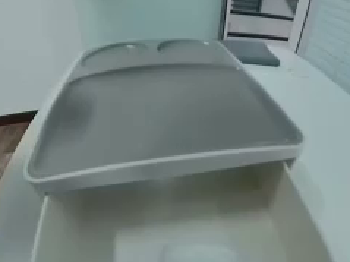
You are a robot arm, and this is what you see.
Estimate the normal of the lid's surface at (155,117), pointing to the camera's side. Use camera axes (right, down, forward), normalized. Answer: [-0.02, -0.77, -0.63]
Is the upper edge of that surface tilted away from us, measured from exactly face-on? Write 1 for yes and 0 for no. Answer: 1
